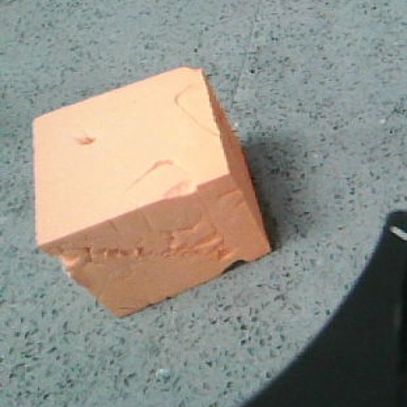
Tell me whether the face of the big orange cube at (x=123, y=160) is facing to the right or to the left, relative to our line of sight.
To the left

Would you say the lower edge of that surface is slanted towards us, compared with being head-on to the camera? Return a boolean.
True

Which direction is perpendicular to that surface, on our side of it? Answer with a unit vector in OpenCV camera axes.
x=-0.31, y=-0.53, z=-0.79

